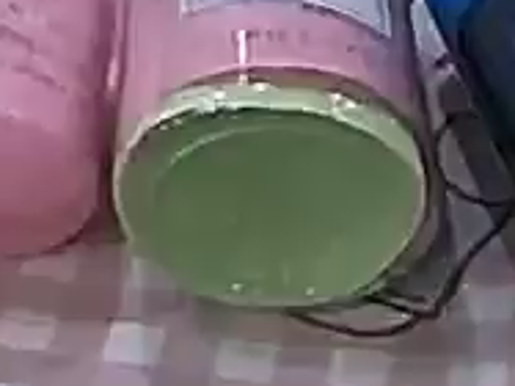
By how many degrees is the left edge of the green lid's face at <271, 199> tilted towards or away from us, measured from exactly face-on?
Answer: 0 degrees.
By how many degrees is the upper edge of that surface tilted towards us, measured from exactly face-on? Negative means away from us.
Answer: 41
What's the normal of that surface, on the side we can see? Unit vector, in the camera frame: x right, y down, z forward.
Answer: (0.00, 0.65, -0.76)
